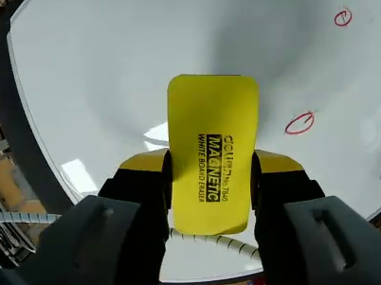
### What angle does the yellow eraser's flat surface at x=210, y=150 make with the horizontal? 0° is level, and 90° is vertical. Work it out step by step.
Normal (right, down, forward): [-0.09, 0.24, -0.97]
Up: [-0.17, 0.41, -0.90]
Result: 11 deg

